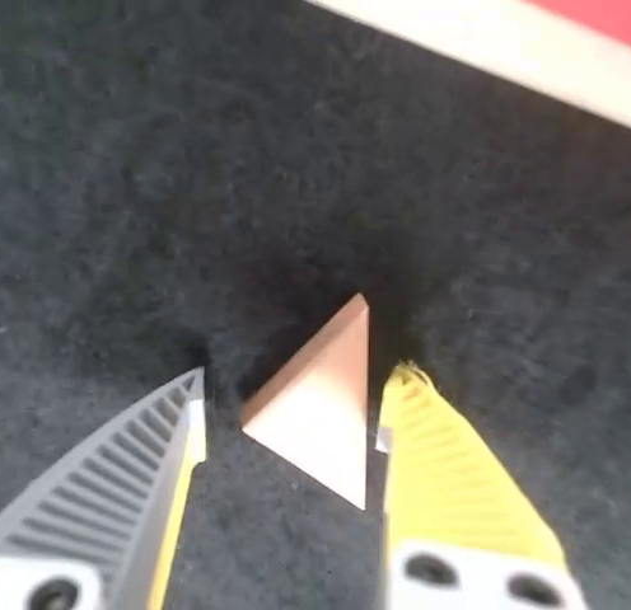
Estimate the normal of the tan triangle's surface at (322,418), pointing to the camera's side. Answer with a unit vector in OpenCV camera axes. x=0.15, y=0.42, z=-0.90
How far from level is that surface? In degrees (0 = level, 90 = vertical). 2°
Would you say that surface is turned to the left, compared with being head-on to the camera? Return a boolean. false
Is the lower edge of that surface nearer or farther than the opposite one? farther
